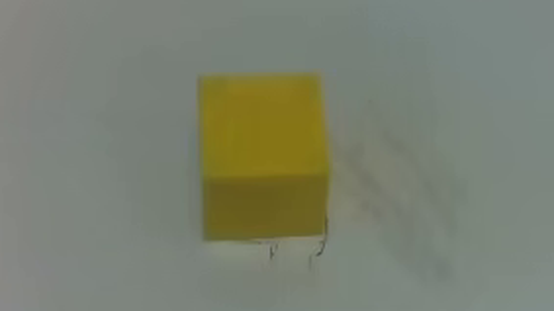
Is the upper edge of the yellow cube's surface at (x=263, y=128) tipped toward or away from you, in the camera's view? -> away
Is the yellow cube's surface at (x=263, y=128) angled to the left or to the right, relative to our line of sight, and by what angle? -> right by 1°
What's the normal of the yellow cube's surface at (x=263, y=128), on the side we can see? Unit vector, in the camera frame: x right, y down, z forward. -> [0.02, -0.54, -0.84]
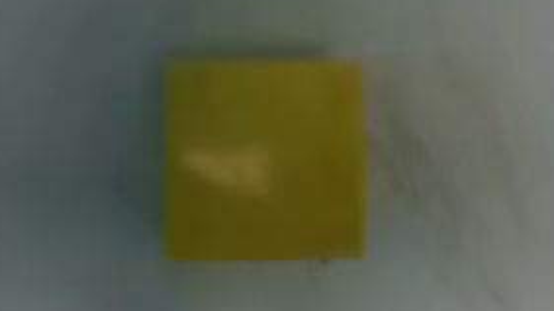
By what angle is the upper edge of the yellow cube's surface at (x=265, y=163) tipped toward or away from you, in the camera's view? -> toward by 1°
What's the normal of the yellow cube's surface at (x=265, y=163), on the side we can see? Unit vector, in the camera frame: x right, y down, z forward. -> [0.10, 0.01, -1.00]
